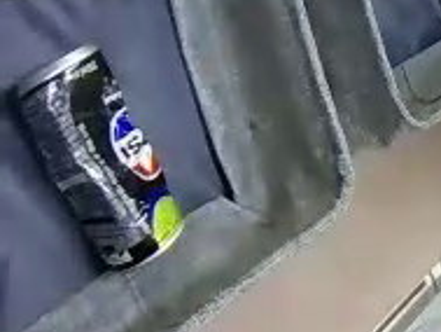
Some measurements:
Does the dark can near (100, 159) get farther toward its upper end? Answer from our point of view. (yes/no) no
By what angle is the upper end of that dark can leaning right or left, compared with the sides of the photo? left by 27°
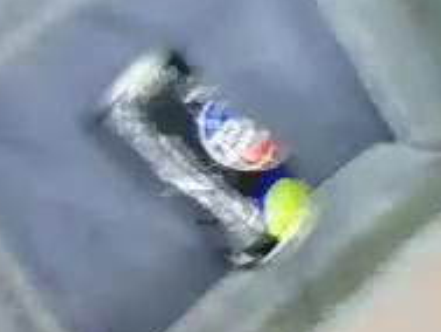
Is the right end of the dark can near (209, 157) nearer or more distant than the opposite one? more distant
